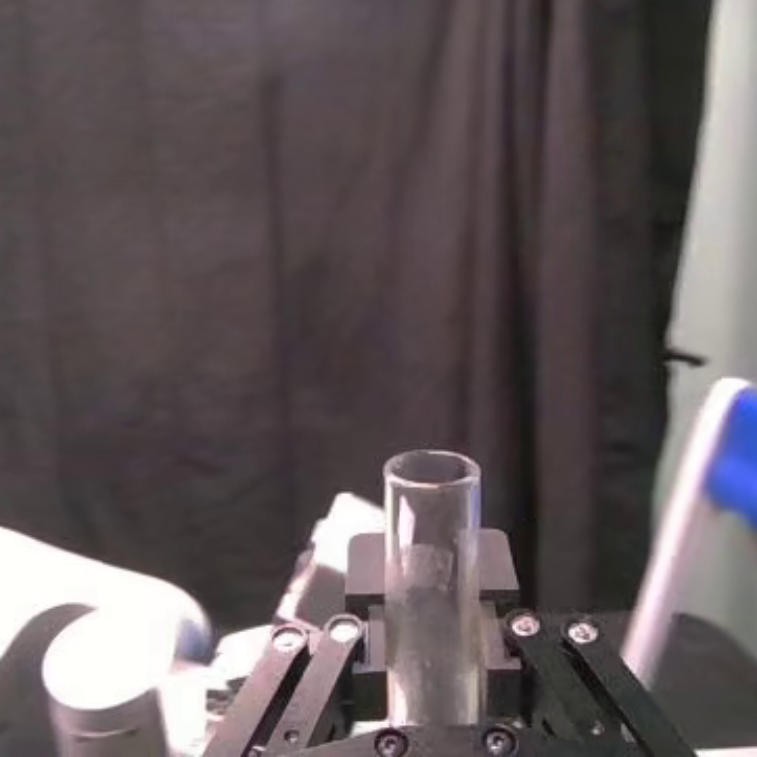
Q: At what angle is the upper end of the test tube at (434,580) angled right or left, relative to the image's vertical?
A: 0 degrees
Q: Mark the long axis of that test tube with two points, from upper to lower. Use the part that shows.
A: (434,450) and (435,725)
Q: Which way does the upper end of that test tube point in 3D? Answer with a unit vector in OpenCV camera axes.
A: (0.00, -1.00, -0.05)
